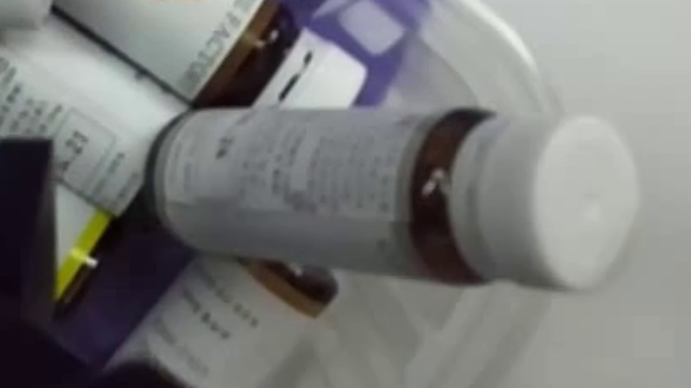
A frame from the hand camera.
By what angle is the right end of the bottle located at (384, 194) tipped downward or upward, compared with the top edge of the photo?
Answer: down by 5°
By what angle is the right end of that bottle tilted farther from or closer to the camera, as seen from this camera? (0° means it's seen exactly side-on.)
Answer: closer by 38°
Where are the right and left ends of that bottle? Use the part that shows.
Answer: (636, 215) and (149, 174)
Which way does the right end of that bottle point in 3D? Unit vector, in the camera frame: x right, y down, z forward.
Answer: x=0.78, y=0.06, z=-0.62
